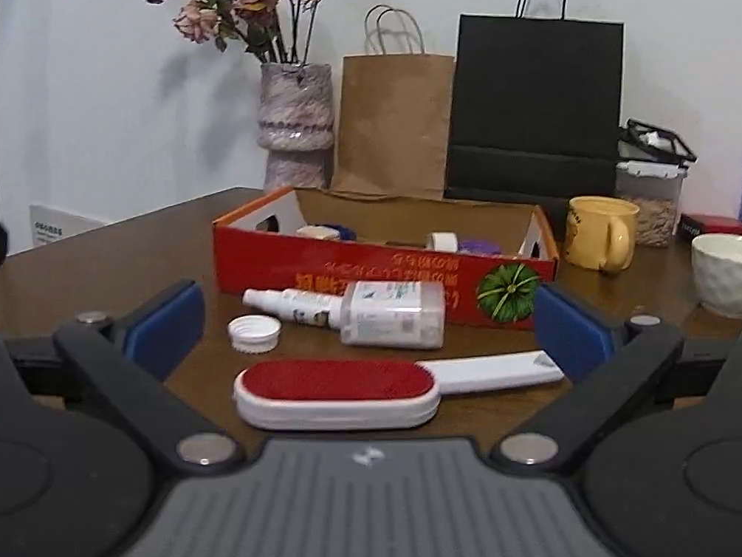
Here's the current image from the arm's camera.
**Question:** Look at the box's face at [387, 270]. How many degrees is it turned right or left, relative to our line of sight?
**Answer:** 11 degrees left

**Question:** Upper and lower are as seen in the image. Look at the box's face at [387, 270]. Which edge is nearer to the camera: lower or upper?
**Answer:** The upper edge

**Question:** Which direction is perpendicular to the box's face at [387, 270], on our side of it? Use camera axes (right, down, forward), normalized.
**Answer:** [-0.21, 0.36, -0.91]

